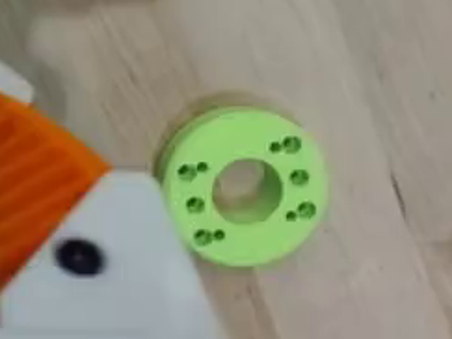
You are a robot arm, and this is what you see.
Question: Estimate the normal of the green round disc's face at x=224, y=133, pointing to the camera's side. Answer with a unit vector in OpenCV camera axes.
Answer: (0.37, 0.26, -0.89)

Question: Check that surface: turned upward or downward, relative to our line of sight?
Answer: downward

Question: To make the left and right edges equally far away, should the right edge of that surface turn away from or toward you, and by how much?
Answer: turn it toward me by 22 deg

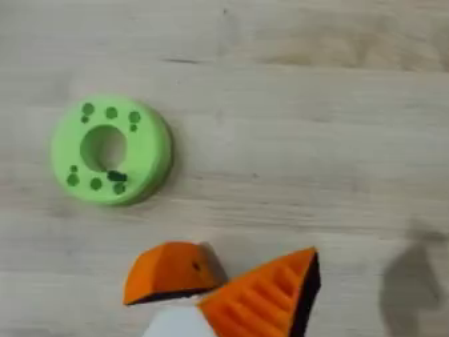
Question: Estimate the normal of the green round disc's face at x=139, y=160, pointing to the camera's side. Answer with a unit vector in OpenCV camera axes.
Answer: (-0.41, -0.17, -0.89)

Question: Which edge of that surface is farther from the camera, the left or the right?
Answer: the left edge

